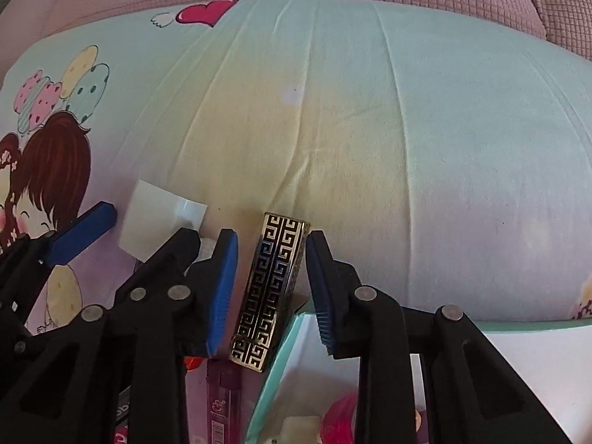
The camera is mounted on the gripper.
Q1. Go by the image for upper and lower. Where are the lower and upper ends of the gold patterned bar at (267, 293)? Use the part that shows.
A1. (246, 369) and (287, 217)

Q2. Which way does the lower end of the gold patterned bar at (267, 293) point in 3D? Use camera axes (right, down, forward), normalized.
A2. [-0.23, 0.97, -0.01]

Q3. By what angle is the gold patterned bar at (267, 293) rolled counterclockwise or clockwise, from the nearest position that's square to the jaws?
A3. 15° CW

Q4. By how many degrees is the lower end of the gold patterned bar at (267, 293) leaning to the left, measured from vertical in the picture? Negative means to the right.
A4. 15

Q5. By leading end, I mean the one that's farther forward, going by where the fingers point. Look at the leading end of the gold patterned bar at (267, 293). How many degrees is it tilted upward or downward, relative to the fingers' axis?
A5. 64° up

